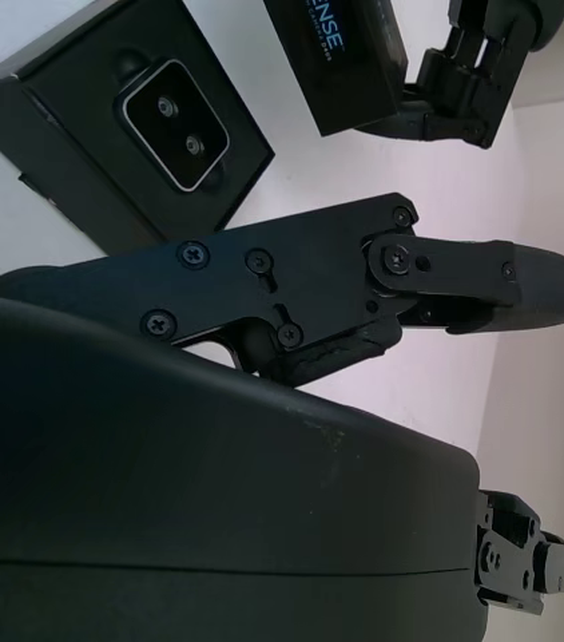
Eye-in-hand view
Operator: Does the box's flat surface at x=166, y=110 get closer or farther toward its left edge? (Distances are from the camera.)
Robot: closer
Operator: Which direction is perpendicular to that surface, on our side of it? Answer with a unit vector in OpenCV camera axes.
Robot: [0.76, -0.01, -0.64]
